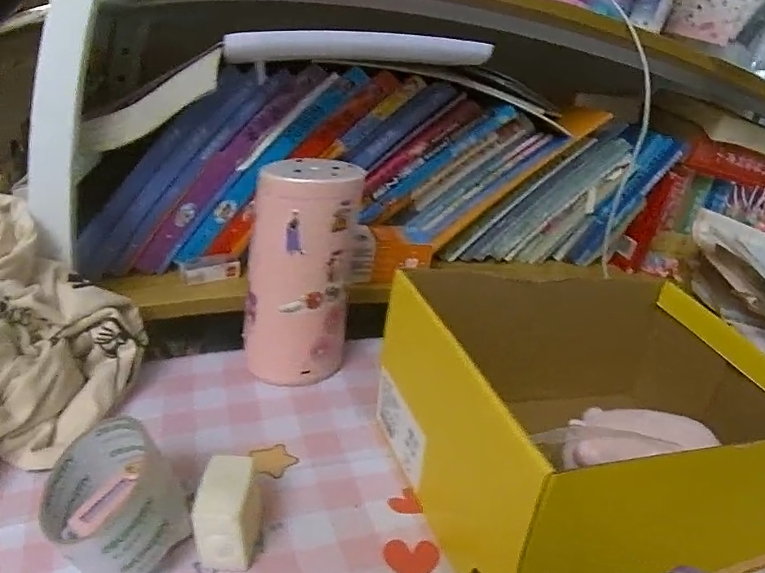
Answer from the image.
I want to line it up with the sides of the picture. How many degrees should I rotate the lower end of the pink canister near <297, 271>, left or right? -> turn it 6° right
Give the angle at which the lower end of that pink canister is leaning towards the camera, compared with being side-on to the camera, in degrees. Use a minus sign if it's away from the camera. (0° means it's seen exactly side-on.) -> -21
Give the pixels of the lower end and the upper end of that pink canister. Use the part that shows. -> <289, 384> and <314, 159>
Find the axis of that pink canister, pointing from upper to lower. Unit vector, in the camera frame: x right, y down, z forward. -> x=-0.13, y=0.92, z=0.36
